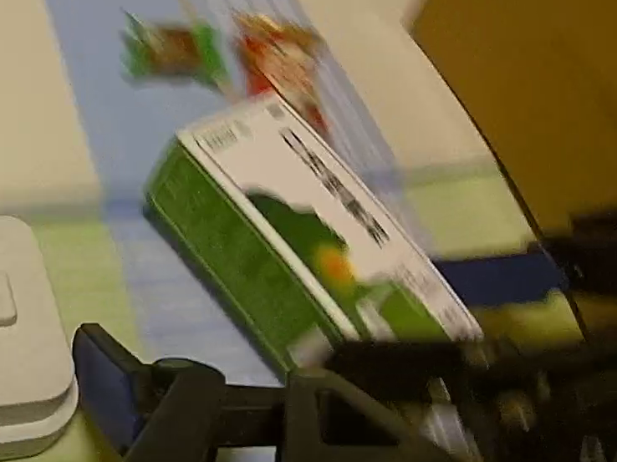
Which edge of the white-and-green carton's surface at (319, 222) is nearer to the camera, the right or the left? left
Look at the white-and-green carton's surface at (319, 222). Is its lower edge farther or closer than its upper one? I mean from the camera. closer
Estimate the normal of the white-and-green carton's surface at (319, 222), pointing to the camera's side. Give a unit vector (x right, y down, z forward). (0.42, -0.56, -0.71)
